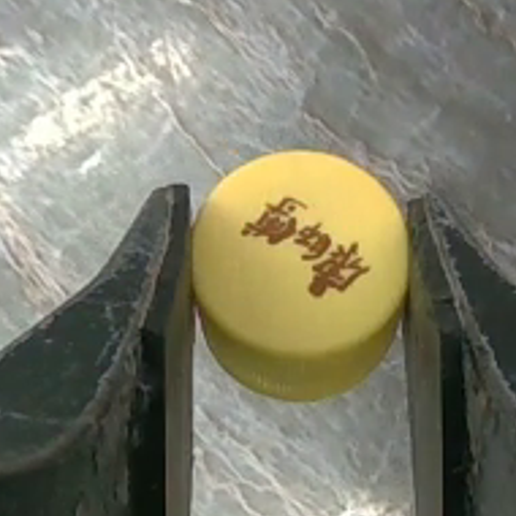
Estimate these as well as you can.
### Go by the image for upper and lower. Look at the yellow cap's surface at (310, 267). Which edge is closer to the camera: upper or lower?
Lower

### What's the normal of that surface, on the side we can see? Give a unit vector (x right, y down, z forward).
x=-0.03, y=-0.42, z=-0.91

